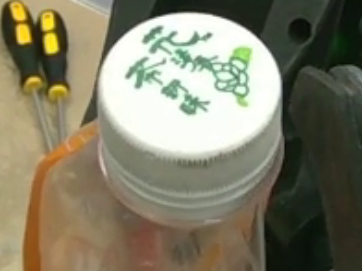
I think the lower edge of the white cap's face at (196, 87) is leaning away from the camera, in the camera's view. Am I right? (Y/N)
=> N
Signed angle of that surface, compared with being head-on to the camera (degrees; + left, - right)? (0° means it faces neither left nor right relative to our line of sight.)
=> -1
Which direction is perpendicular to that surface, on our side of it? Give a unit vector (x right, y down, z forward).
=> (0.00, -0.56, -0.83)
